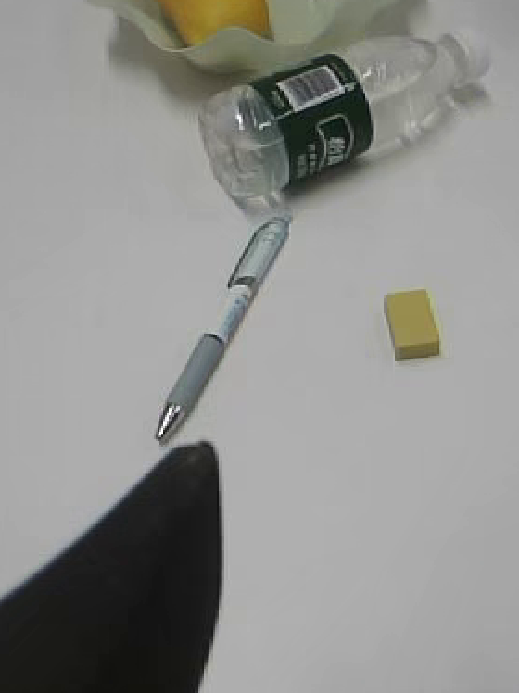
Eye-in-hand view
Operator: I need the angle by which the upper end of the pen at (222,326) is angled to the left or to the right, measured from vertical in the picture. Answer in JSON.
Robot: {"direction": "right", "degrees": 28}
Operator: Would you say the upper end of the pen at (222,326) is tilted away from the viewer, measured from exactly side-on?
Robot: Yep.
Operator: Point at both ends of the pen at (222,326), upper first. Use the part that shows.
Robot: (281,215) and (160,441)
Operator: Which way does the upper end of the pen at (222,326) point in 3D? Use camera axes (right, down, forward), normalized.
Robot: x=0.35, y=-0.73, z=0.58
